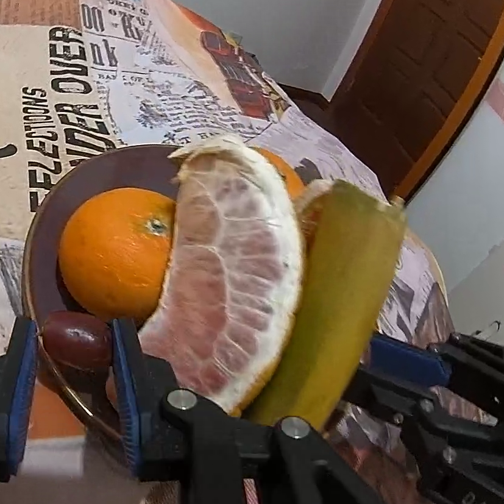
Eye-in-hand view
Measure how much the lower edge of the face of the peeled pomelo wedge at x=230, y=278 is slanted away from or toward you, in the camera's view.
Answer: toward me by 7 deg
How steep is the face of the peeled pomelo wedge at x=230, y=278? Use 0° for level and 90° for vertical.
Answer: 49 deg
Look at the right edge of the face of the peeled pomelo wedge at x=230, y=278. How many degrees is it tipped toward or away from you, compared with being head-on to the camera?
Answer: toward me by 7 deg
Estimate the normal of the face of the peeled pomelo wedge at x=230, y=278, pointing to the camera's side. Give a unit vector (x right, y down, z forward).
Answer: (-0.06, -0.19, -0.98)
